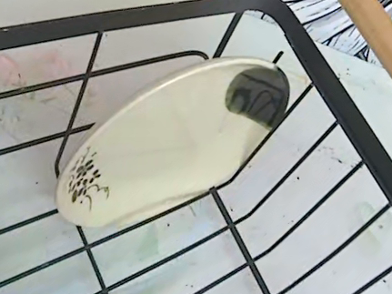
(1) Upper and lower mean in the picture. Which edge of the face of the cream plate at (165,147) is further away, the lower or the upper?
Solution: the lower edge
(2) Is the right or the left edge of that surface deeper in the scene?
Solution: the right edge
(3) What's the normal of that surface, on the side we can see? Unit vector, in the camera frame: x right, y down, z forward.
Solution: [0.45, 0.78, -0.43]
